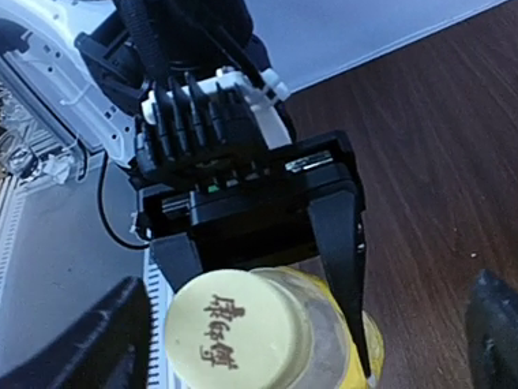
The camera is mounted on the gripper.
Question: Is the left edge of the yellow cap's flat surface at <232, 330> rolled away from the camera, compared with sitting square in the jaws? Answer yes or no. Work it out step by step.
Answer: Normal (right, down, forward): [-0.33, -0.45, -0.83]
Line between the fingertips: [0.99, 0.00, -0.11]
Result: yes

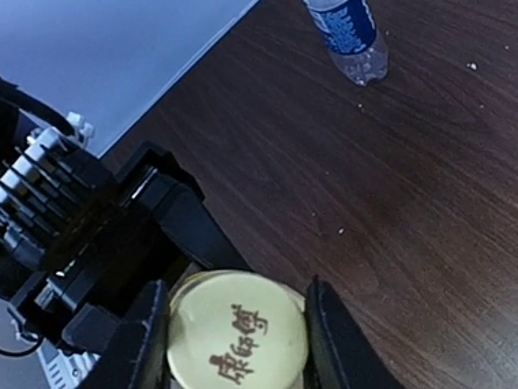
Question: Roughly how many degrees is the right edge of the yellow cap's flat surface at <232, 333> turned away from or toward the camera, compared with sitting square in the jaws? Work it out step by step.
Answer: Normal (right, down, forward): [0.07, -0.49, -0.87]
Line between the fingertips: [1.00, -0.02, 0.05]
Result: away by 2°

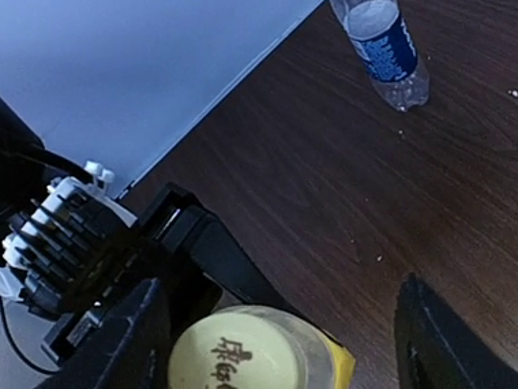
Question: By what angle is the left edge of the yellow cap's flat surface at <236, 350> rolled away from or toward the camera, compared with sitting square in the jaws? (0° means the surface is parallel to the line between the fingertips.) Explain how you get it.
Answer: Normal (right, down, forward): [-0.15, -0.39, -0.91]
Line between the fingertips: [1.00, -0.01, -0.05]
Result: away by 5°

